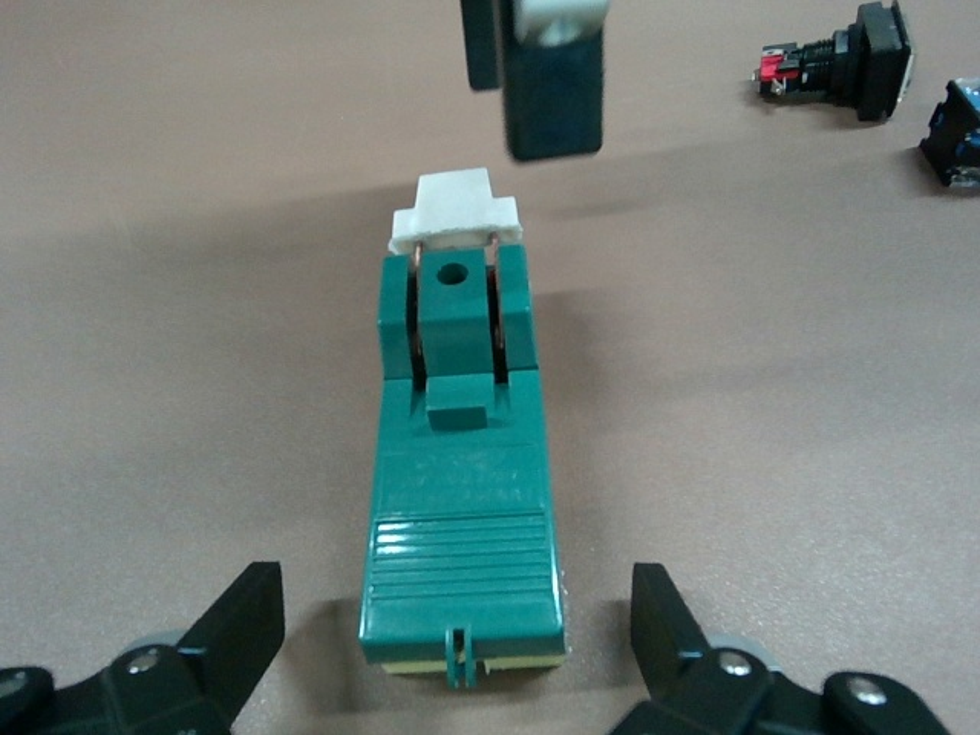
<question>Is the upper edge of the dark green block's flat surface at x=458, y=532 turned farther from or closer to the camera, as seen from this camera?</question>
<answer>farther from the camera</answer>
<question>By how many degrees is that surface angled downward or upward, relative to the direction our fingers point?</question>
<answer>42° upward</answer>
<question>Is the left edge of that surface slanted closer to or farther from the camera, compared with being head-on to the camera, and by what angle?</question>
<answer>9° farther from the camera</answer>
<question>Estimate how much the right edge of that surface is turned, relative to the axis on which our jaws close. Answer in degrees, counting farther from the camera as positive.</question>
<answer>-4</answer>
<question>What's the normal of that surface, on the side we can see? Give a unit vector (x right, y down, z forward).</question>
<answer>(-0.09, -0.61, -0.79)</answer>
